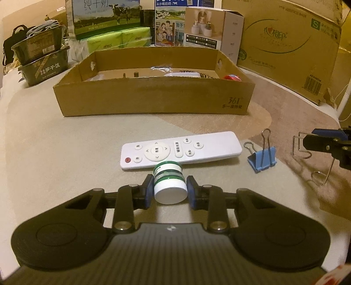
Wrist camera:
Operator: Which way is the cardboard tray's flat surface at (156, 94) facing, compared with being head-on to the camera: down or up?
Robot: down
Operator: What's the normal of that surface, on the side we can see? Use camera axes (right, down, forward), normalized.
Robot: x=0.07, y=0.73, z=-0.68
